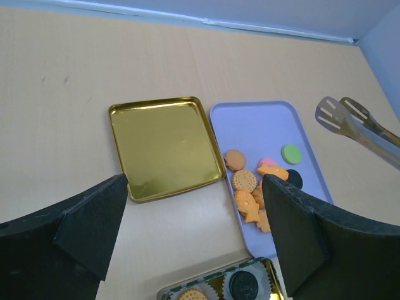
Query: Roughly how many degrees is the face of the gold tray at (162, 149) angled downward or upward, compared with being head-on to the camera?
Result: Up by 23°
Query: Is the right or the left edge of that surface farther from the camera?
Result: Right
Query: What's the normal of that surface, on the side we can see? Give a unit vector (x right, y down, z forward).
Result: [0.30, -0.38, -0.87]
